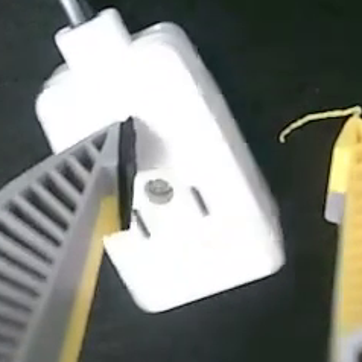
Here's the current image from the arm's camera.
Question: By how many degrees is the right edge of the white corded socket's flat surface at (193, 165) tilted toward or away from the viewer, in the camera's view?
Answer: 1 degree toward the viewer

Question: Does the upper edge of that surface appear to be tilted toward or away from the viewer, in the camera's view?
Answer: Toward the viewer

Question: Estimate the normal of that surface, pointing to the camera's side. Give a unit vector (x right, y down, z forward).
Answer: (-0.03, 0.59, -0.81)

